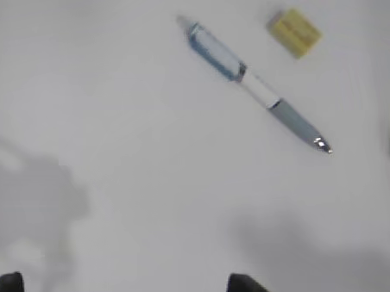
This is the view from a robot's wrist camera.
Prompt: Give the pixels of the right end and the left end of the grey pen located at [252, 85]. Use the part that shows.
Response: [331, 152] and [176, 19]

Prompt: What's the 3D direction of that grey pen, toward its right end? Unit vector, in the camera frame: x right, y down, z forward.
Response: [0.75, 0.66, 0.09]

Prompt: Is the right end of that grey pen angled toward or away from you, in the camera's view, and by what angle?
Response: 5 degrees away

